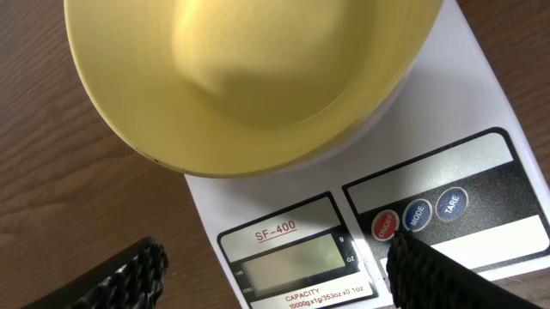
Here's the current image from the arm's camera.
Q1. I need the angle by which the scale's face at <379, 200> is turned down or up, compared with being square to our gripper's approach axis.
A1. Up by 20°.

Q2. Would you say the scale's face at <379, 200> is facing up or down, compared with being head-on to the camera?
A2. Down.

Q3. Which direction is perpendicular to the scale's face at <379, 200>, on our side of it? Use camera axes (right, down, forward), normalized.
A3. (-0.29, 0.09, -0.95)

